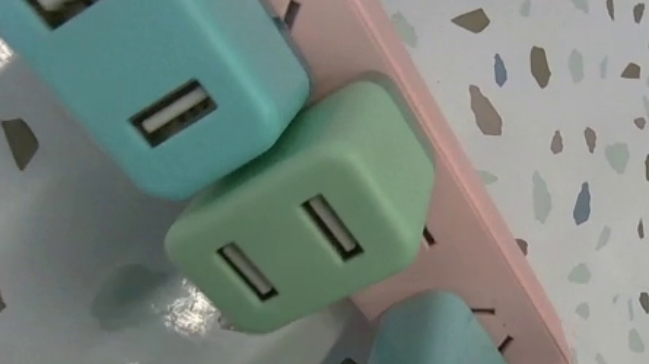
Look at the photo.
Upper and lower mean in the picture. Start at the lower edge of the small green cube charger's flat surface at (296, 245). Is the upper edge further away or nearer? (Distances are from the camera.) Nearer
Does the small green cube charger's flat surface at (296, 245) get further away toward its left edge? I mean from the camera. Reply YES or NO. YES
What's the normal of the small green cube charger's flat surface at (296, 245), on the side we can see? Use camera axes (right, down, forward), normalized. [-0.14, 0.33, -0.93]
